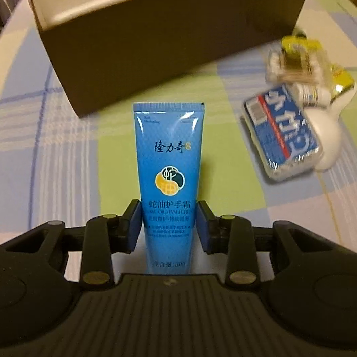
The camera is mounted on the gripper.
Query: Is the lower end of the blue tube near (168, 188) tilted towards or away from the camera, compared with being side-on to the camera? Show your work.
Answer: Ends: lower (170, 274); upper (165, 101)
Axis, upper to lower (right, down, forward): [0.01, 0.93, 0.37]
Result: Away from the camera.
